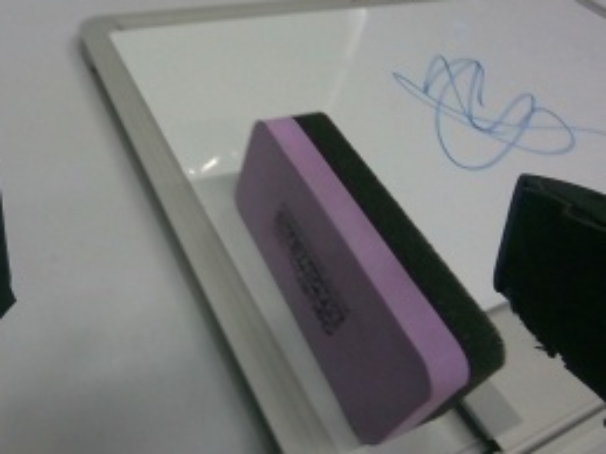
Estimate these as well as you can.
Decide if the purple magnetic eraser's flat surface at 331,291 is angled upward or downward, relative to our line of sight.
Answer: downward
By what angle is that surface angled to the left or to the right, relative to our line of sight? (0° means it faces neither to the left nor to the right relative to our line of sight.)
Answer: 57 deg to the left
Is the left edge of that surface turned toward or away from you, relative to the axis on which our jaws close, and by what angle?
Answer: 67 deg away from me
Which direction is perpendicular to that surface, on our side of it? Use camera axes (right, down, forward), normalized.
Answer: [-0.84, 0.18, -0.51]
